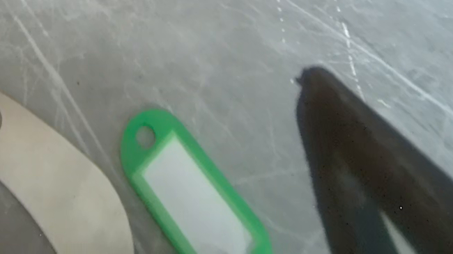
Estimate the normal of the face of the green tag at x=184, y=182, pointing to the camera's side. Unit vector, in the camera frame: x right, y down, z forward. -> (0.18, -0.16, -0.97)
